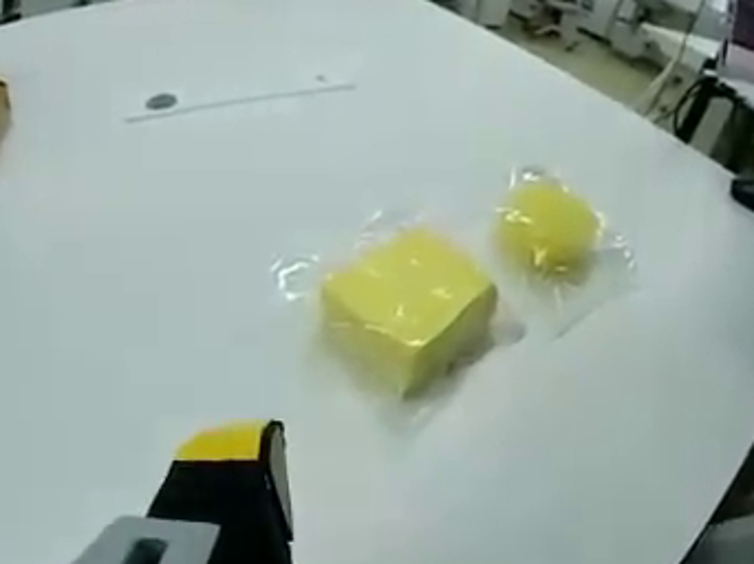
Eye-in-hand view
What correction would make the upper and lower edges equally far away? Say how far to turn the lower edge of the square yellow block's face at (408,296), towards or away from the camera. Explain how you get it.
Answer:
Normal (right, down, forward): (0.08, -0.70, -0.71)
Result: turn it away from the camera by 43°
